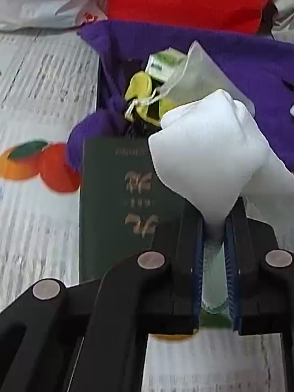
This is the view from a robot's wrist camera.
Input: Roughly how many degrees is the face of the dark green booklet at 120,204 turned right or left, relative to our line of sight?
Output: right by 2°
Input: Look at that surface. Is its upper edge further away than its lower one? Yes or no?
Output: yes
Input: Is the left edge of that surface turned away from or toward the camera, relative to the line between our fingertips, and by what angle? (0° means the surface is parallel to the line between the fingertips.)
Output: toward by 13°
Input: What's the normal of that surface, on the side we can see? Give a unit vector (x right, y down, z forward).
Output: [0.09, -0.50, -0.86]
